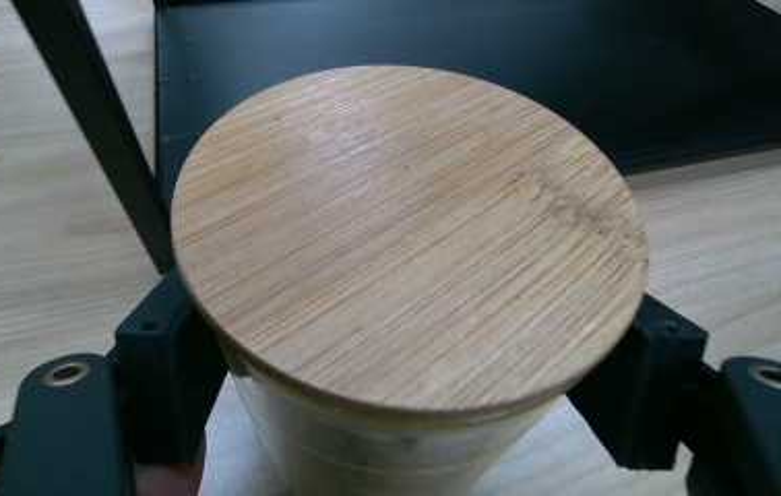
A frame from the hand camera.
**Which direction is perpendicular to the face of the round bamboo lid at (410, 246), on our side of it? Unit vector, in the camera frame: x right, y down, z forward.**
x=0.11, y=-0.62, z=-0.78

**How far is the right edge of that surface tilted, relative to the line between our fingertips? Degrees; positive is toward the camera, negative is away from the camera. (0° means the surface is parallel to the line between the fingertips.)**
-2

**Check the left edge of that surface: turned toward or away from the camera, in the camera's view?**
Toward

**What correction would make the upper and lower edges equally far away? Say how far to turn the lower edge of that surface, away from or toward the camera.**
Turn it away from the camera by 39°

